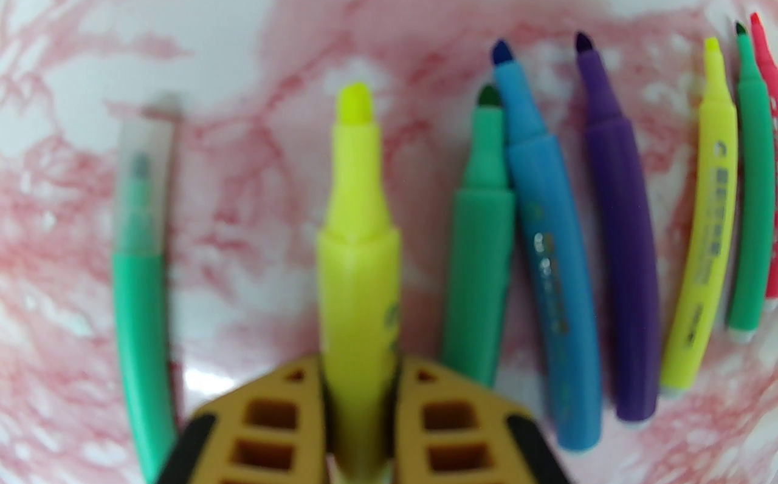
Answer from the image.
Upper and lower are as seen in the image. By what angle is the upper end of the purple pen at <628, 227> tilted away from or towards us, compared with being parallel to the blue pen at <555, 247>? Away by 2 deg.
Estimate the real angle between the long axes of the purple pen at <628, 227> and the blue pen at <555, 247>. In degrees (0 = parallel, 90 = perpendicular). 2 deg.
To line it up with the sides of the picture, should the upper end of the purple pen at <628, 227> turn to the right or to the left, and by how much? Turn it right by 8 deg.
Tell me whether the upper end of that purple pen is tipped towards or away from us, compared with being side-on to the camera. Towards.
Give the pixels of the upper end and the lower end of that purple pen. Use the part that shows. <576, 32> and <634, 423>
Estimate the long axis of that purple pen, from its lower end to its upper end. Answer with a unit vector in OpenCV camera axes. [-0.23, -0.97, -0.09]
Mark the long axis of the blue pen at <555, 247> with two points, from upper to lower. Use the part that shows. <494, 42> and <579, 451>
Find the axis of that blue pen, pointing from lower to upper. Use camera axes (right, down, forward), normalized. [-0.27, -0.96, -0.10]
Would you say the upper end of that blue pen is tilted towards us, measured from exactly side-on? Yes.
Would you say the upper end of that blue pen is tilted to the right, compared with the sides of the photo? No.
